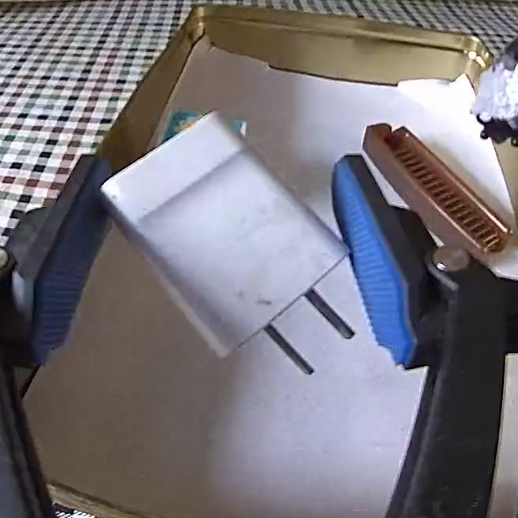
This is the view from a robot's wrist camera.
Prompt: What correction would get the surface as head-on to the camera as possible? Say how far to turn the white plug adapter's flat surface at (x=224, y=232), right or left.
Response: Turn it left by 1°

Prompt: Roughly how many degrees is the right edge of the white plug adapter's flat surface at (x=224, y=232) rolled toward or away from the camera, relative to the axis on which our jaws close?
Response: 0°

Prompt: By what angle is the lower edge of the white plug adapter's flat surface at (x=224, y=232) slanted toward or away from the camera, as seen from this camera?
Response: Toward by 12°

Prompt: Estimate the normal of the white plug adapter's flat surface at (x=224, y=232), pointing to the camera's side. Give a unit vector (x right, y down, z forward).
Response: (0.08, -0.16, -0.98)

